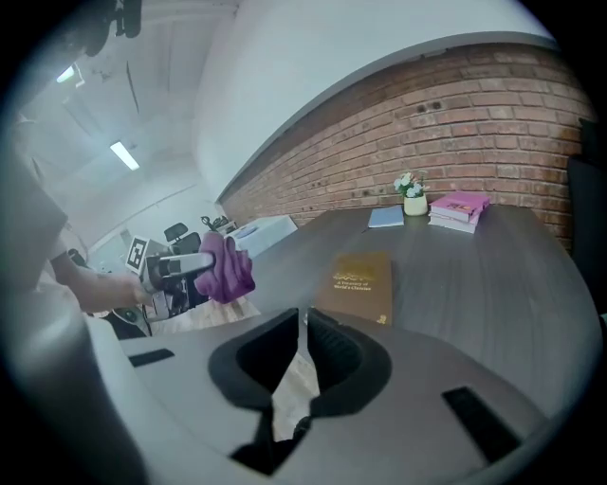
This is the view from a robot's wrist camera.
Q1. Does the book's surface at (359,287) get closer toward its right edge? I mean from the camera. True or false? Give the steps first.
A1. Normal (right, down, forward): (-0.33, -0.86, -0.40)
Result: true

